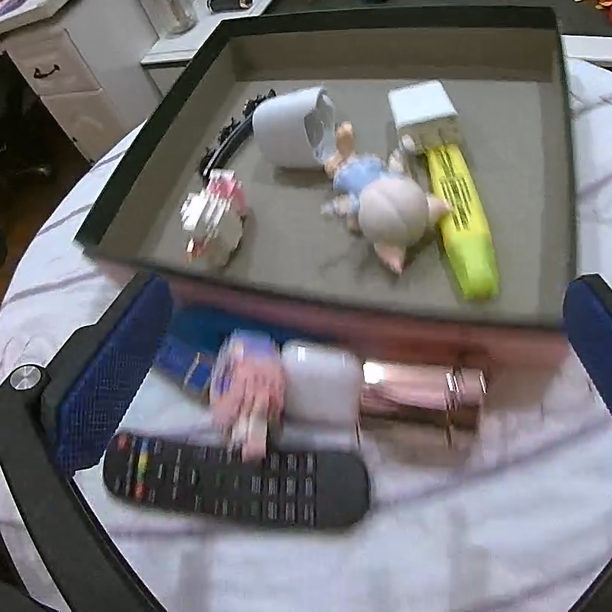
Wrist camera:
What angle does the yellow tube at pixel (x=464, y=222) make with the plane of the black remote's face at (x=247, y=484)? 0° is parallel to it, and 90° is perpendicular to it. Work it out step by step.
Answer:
Ends: upper (x=444, y=144); lower (x=482, y=300)
Axis, lower to upper (right, down, forward): (0.01, -0.89, 0.45)
Other normal: (-0.31, -0.42, -0.85)
Result: 1 degree.
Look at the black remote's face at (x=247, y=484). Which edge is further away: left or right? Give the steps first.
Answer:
Normal (right, down, forward): (-0.31, -0.42, -0.85)
Result: Left.
